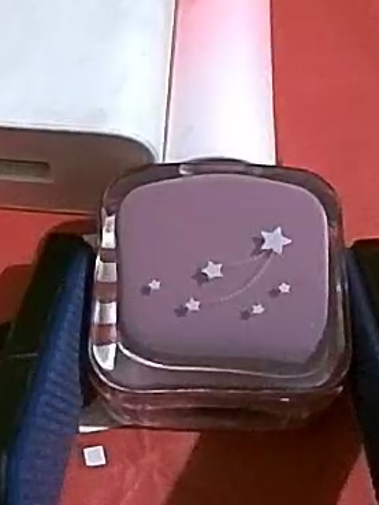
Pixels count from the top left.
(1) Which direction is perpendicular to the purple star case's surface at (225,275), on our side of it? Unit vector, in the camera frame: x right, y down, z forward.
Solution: x=-0.03, y=-0.36, z=-0.93
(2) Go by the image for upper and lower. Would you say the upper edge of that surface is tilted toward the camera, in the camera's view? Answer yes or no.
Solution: no
